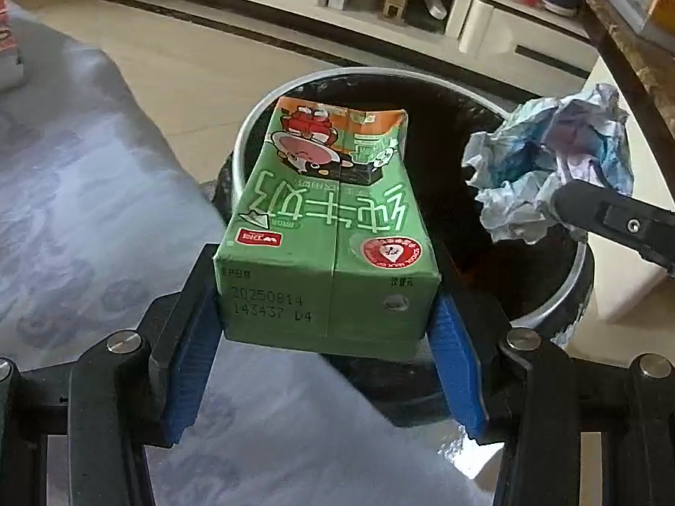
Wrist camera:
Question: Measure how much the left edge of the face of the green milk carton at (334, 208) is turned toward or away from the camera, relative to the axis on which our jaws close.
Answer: Toward the camera by 5°.

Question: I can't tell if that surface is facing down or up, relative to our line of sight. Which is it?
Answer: Up.

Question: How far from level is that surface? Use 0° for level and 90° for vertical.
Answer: 13°.

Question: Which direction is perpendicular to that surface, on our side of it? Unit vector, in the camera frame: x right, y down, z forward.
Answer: [0.11, -0.74, -0.67]

